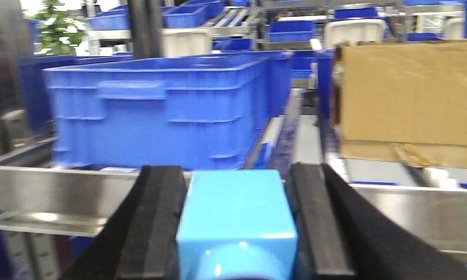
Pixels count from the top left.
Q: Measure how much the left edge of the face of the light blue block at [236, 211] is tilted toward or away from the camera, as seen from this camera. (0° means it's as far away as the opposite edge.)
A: 2° toward
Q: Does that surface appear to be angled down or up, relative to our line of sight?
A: Up
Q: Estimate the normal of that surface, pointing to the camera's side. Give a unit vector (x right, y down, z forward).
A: (0.02, -0.90, -0.44)
